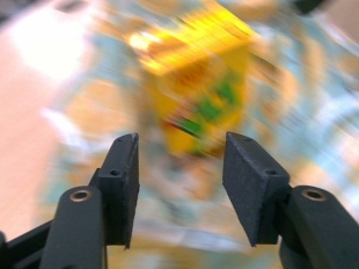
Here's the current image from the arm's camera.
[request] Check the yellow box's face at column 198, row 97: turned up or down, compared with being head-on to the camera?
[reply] down
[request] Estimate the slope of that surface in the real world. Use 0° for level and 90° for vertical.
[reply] 86 degrees
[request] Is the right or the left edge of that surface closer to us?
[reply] left
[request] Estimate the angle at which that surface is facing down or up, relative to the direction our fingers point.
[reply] 27 degrees down
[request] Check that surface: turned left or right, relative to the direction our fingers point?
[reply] right
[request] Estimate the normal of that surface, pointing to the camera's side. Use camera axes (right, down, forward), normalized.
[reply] (0.43, 0.63, -0.65)
